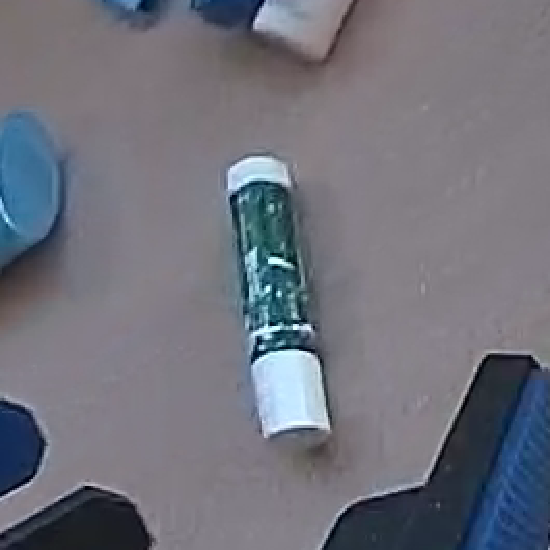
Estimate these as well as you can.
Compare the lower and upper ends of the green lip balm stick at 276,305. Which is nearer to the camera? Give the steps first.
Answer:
Ends: lower 299,451; upper 257,157
Axis, upper to lower (right, down, forward): x=0.11, y=0.87, z=-0.47
Result: lower
